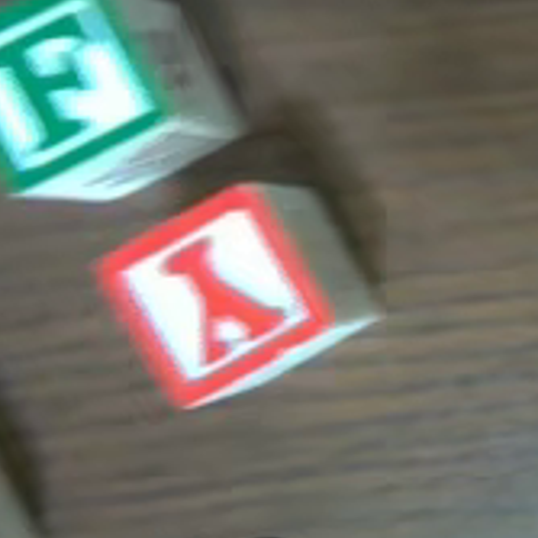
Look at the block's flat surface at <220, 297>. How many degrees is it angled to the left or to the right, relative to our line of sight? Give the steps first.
Normal (right, down, forward): (-0.35, 0.05, -0.94)
Result: left by 22 degrees
